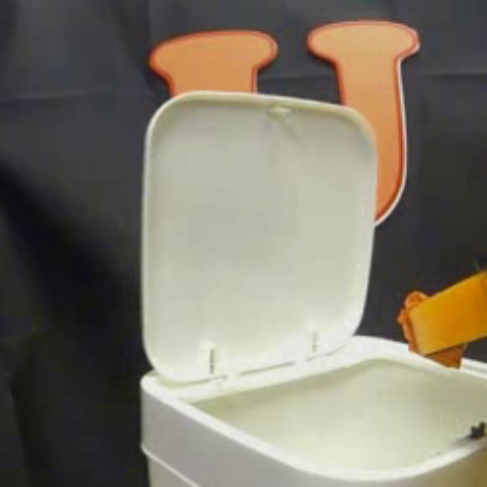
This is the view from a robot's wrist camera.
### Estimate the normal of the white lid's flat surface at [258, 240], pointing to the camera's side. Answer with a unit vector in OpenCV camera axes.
(0.59, 0.16, -0.79)

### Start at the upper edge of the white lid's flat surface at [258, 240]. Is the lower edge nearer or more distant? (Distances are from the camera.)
more distant

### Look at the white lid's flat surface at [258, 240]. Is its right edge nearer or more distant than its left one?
more distant

